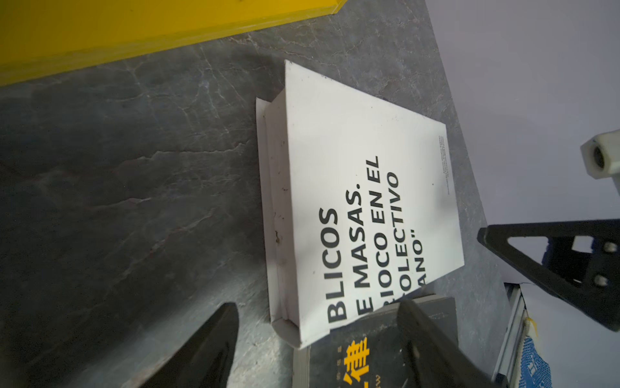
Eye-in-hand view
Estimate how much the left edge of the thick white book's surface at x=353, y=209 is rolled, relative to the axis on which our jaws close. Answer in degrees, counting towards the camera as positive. 34
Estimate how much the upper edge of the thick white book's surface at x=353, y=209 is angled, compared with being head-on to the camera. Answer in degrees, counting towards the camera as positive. -5
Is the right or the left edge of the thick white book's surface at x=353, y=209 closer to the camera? The left edge
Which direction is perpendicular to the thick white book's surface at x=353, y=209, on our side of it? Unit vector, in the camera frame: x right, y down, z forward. (0.55, -0.11, -0.83)
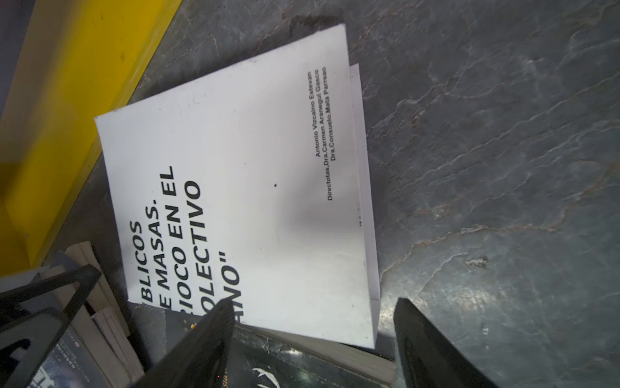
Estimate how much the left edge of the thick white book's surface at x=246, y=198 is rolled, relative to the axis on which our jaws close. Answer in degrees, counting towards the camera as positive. -23
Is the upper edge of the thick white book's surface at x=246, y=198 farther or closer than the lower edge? Closer
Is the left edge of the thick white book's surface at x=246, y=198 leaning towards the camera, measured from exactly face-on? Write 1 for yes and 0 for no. 0
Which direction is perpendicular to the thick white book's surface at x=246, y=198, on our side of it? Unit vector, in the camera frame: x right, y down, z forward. (-0.39, 0.14, -0.91)
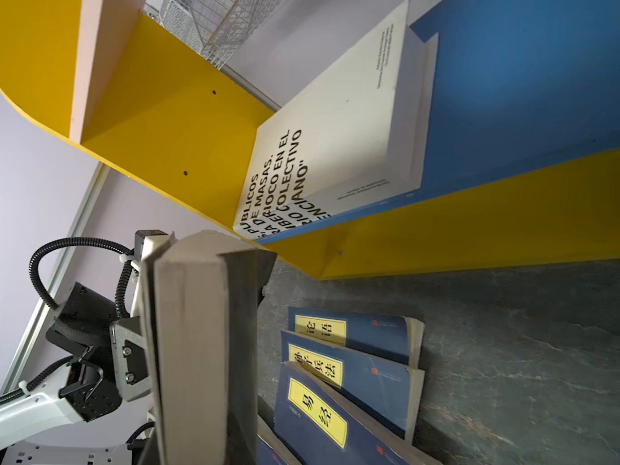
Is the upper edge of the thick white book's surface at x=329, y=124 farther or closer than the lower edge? Farther
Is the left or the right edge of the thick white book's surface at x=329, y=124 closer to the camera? The right edge
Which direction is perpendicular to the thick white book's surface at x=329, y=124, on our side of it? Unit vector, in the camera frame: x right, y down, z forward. (-0.70, -0.39, -0.60)
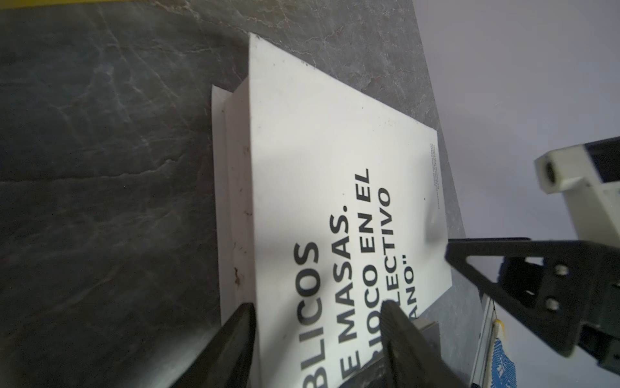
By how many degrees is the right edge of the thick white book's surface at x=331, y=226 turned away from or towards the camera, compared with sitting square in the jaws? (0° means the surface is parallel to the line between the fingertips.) 41 degrees away from the camera
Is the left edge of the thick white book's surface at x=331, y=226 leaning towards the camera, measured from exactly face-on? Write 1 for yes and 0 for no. 1
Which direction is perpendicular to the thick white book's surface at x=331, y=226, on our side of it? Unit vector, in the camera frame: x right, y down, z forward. (0.65, -0.09, -0.75)
